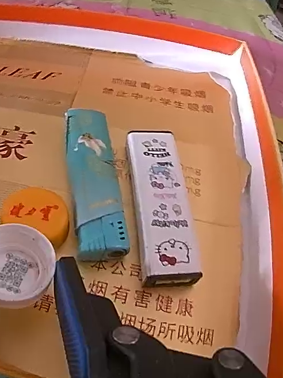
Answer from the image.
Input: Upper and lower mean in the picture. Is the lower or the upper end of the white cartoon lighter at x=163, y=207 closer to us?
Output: Lower.
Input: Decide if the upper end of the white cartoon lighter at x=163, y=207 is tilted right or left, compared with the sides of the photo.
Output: Left.
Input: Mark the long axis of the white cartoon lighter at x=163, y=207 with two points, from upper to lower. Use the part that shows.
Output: x=147, y=127 and x=174, y=287
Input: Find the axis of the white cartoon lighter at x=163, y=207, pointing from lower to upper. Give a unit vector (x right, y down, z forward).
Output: [-0.13, -0.83, 0.55]
